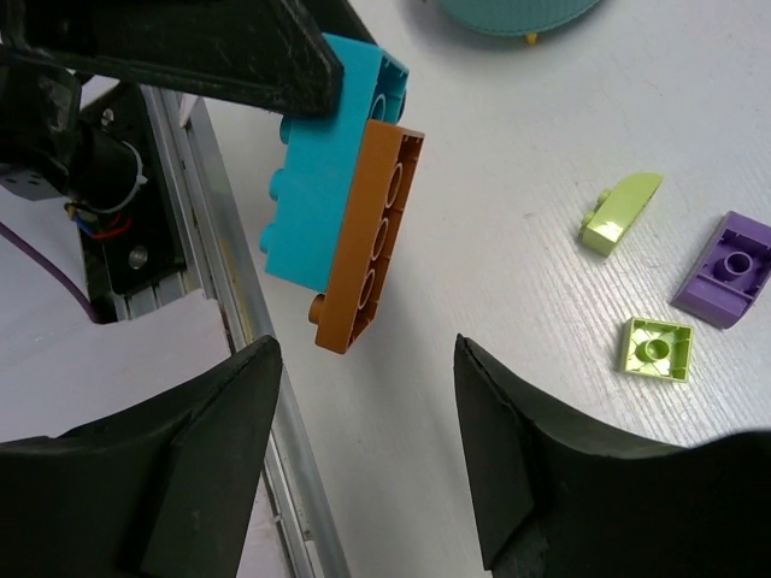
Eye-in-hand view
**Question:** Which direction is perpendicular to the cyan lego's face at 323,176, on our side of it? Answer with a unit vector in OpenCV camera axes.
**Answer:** [-0.22, 0.23, -0.95]

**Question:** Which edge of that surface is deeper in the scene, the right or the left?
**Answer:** left

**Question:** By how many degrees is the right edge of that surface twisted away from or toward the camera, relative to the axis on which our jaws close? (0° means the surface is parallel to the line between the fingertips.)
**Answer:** 13 degrees toward

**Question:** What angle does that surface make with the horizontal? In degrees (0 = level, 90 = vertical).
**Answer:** 24 degrees

